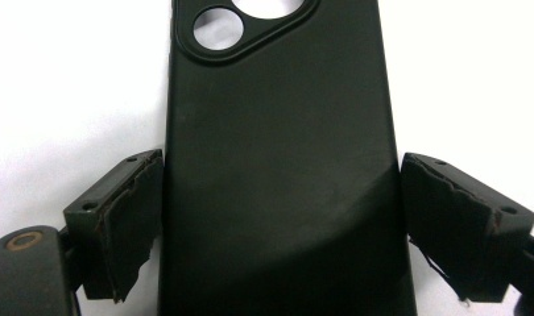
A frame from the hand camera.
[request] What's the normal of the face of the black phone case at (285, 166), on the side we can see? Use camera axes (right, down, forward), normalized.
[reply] x=0.03, y=-0.17, z=-0.99
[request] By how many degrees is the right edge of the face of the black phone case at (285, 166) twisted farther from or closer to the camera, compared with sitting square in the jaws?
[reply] 1 degree closer
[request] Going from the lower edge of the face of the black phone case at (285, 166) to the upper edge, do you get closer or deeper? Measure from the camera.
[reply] deeper
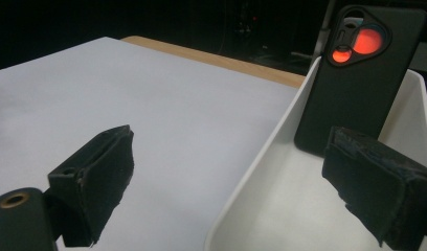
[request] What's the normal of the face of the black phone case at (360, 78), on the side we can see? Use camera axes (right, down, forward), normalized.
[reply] x=-0.37, y=0.09, z=-0.92
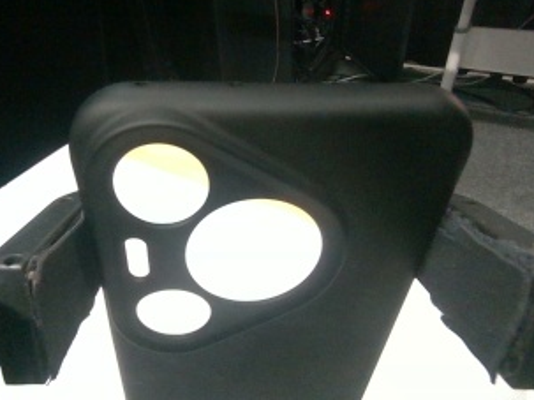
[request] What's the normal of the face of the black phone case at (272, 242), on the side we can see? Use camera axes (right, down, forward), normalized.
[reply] x=0.15, y=0.45, z=-0.88
